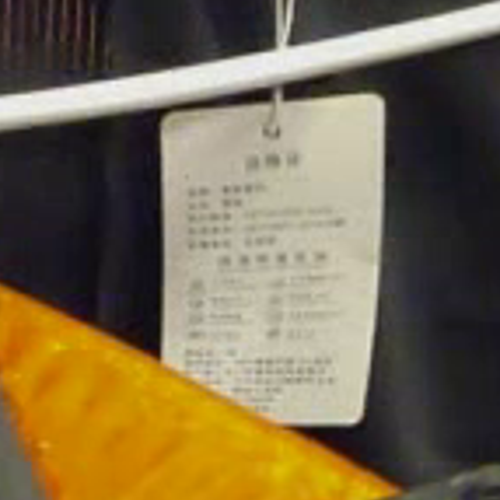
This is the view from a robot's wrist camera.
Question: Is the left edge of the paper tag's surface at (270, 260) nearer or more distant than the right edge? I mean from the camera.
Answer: nearer

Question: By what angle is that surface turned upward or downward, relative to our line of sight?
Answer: down by 17°

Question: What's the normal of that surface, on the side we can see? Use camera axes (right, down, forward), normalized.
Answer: (0.17, 0.28, -0.94)

